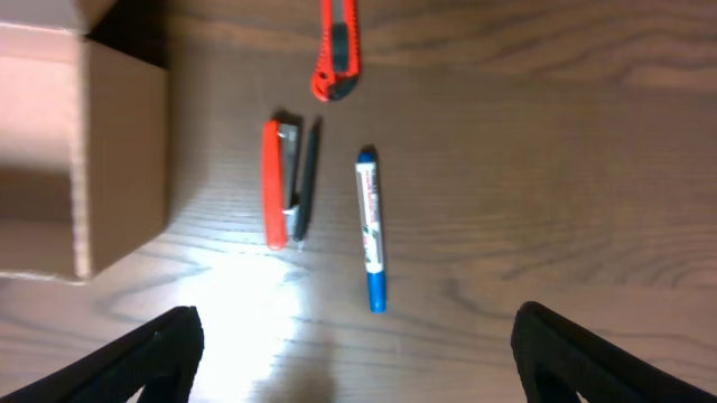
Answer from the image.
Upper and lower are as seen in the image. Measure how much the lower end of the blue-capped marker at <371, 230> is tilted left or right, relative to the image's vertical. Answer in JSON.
{"direction": "right", "degrees": 5}
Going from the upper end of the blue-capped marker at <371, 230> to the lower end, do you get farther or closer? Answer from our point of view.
farther
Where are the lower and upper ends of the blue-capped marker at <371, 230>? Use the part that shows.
<379, 312> and <364, 151>
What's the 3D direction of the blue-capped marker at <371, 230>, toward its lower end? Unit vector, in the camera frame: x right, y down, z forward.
(0.10, 0.97, 0.21)
